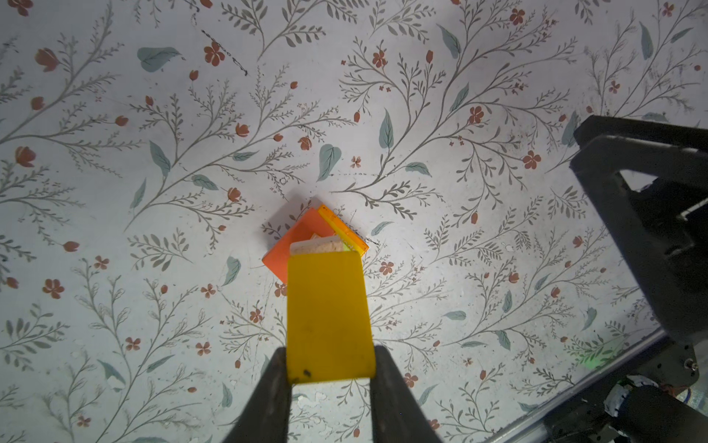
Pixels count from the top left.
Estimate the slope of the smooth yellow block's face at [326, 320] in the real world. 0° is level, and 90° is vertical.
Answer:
39 degrees
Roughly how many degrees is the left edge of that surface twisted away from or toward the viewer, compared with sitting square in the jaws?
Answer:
3 degrees away
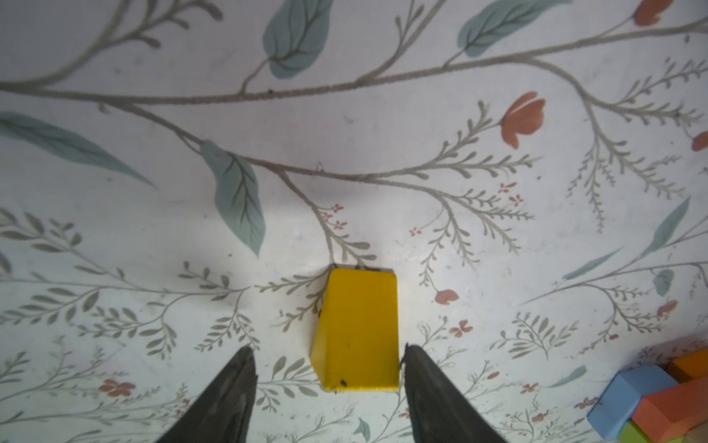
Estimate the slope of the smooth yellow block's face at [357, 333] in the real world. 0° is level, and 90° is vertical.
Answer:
50 degrees
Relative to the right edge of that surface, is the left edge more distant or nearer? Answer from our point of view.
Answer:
nearer
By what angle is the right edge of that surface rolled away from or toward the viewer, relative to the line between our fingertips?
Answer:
9 degrees away
